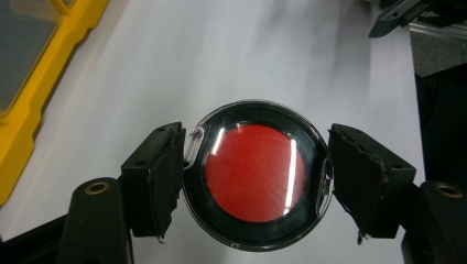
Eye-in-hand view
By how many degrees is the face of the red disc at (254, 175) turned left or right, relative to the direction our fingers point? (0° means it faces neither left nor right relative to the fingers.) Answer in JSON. {"direction": "right", "degrees": 2}
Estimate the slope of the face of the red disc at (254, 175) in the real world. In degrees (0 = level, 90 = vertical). 1°
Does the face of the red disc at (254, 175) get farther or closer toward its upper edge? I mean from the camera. farther
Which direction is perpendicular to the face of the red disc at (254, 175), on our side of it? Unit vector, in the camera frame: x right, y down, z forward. x=0.03, y=-0.35, z=-0.94
